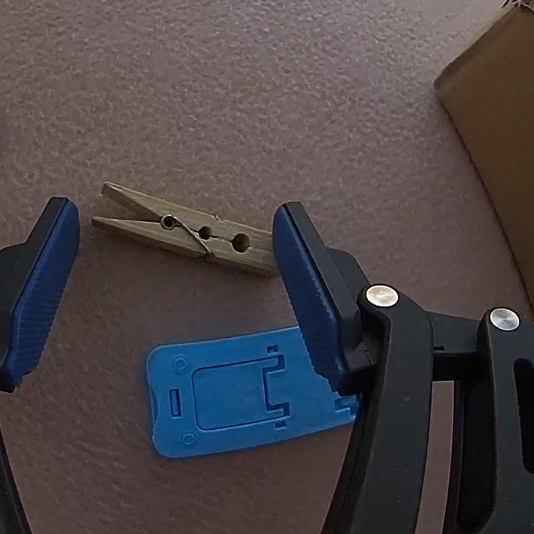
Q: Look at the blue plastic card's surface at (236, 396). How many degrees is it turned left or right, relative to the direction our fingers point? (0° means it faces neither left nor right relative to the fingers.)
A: right by 6 degrees
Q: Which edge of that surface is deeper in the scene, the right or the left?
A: right
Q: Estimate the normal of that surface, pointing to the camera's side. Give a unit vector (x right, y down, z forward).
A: [0.28, -0.08, -0.96]
